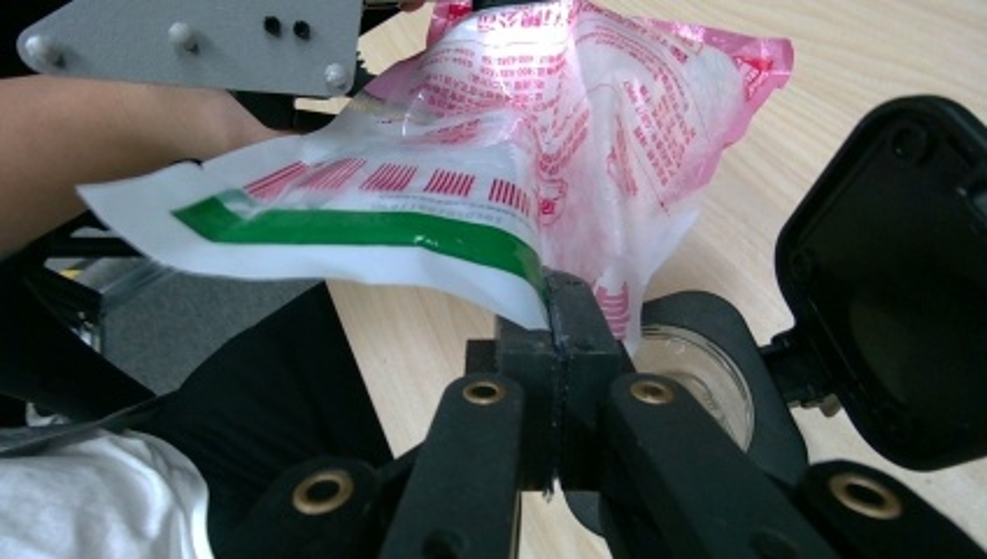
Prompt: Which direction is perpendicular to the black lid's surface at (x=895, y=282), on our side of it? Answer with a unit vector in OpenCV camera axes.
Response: [-0.98, 0.18, -0.03]

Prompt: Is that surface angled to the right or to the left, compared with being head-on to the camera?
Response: To the left

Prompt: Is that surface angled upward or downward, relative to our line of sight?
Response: Downward

